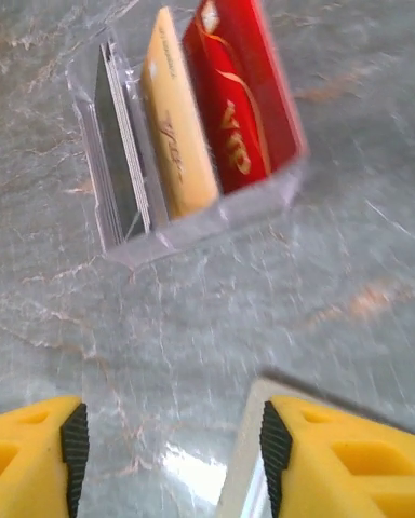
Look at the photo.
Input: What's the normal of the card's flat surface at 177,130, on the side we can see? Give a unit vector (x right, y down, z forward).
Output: [-0.90, 0.17, -0.40]
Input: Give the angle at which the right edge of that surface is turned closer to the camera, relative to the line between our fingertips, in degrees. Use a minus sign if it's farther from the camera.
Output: 68
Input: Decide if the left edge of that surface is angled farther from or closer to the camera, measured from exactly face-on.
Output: farther from the camera
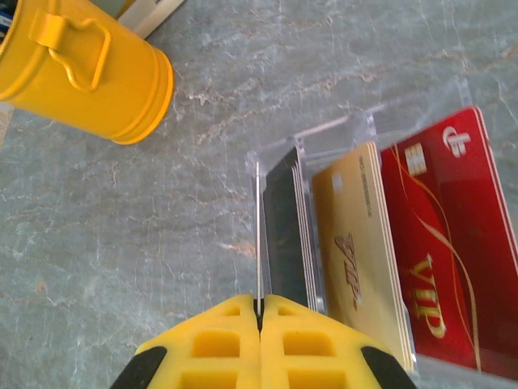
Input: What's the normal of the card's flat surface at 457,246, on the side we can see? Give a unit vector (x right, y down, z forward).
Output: [-0.92, 0.00, -0.39]
